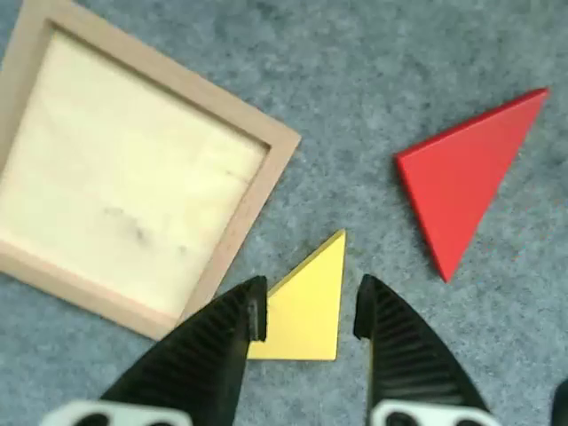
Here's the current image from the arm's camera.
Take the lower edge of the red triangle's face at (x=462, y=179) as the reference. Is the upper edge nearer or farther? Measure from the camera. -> nearer
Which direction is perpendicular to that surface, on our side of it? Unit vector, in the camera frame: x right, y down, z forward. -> (0.02, 0.31, -0.95)
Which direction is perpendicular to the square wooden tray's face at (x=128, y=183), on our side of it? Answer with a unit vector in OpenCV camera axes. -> (-0.01, 0.29, -0.96)
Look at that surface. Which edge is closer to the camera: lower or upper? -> upper
